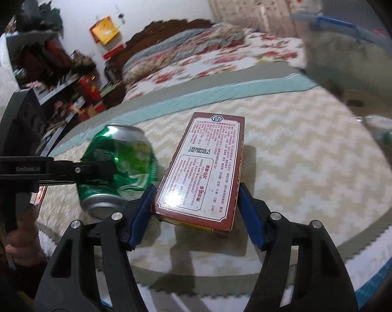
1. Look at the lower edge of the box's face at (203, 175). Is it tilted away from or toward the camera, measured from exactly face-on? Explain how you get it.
Normal (right, down, forward): [-0.11, -0.64, -0.76]
Result: toward the camera
